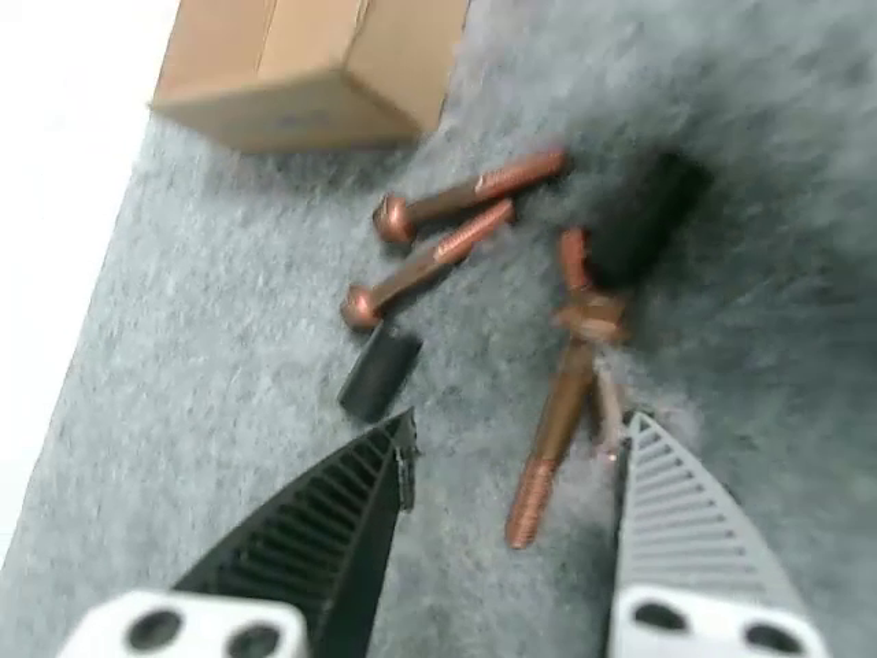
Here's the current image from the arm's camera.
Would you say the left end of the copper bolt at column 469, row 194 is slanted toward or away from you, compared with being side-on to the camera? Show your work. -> Ends: left column 376, row 231; right column 566, row 155
Axis, right to left (right, down, forward): [-0.80, 0.20, 0.57]
Result: away
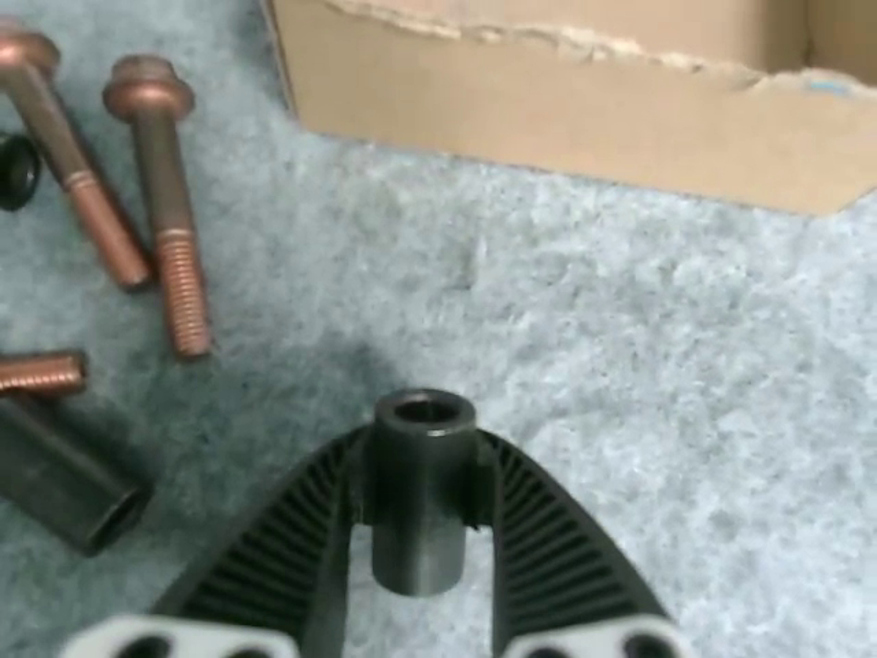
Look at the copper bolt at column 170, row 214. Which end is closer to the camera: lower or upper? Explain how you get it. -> Ends: upper column 140, row 55; lower column 196, row 357
Axis, lower to upper (right, down, forward): [-0.25, -0.95, 0.19]
Result: lower
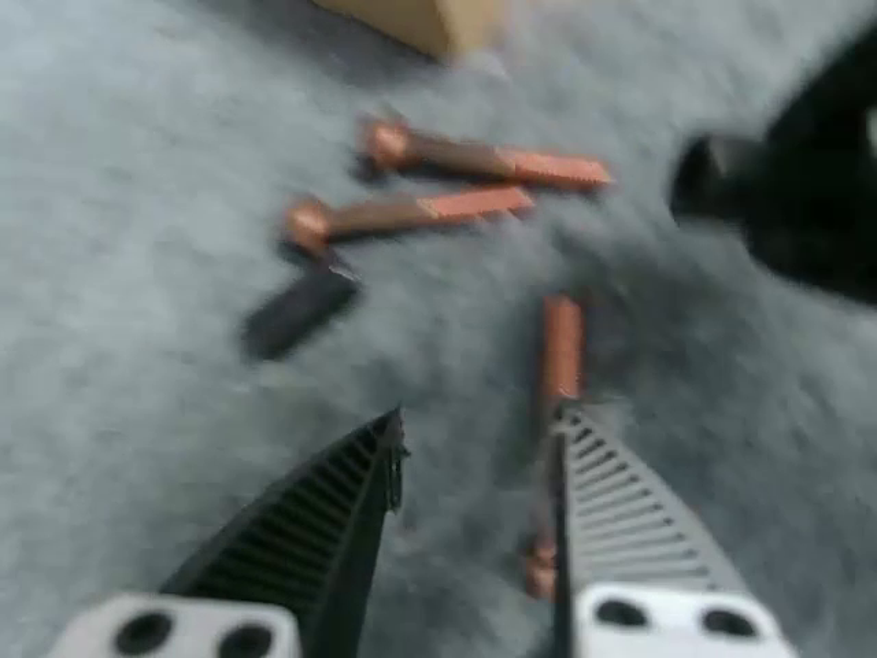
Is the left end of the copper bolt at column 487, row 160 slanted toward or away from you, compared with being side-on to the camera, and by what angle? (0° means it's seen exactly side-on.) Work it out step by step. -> Ends: left column 363, row 140; right column 613, row 179
Axis, right to left (right, down, forward): [-0.92, -0.23, 0.31]
Result: away by 17 degrees
